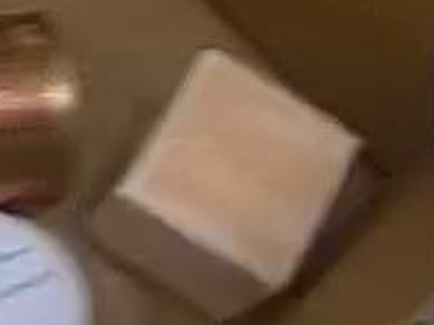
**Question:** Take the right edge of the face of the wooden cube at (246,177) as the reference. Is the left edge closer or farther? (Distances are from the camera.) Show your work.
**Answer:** Normal (right, down, forward): [0.32, -0.26, -0.91]
Result: closer

